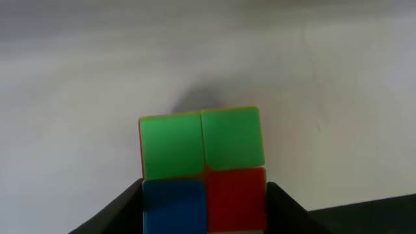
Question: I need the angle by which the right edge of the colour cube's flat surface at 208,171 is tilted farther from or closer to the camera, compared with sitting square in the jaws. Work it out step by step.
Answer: Normal (right, down, forward): (0.04, -0.21, -0.98)
Line between the fingertips: (1.00, 0.02, 0.00)
Result: farther by 2 deg

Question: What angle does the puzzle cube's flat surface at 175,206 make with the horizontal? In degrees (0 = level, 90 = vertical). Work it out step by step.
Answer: Normal (right, down, forward): (0.05, -0.12, -0.99)
Up: (0.05, -0.26, -0.96)
Result: 8 deg

